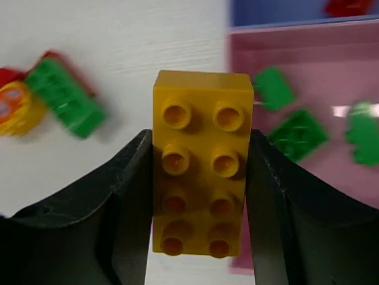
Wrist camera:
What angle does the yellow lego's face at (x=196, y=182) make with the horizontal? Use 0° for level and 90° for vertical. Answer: 26°
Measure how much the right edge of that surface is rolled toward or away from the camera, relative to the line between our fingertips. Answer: 0°
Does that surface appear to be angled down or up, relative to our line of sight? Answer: Down
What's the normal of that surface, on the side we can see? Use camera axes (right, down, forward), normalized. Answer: x=-0.03, y=0.41, z=-0.91
